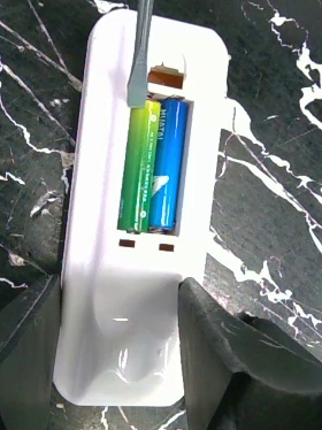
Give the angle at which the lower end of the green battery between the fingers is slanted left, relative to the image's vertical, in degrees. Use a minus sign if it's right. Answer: 6
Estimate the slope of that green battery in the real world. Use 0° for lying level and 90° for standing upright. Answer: 3°
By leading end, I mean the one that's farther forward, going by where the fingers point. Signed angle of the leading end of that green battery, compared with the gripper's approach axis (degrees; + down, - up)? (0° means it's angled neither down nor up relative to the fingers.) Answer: -43
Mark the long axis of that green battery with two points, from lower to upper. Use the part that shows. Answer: column 132, row 231 and column 146, row 100
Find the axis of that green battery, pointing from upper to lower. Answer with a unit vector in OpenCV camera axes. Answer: [-0.11, 0.99, -0.01]
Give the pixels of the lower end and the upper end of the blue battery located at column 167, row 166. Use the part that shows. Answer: column 160, row 230 and column 175, row 99
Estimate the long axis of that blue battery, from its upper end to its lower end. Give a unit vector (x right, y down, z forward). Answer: [-0.12, 0.99, -0.03]
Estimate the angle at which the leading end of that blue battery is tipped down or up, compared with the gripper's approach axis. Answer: up by 42°
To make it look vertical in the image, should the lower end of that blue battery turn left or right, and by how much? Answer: turn it right by 7°
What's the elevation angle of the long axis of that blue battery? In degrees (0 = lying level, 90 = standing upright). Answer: 2°
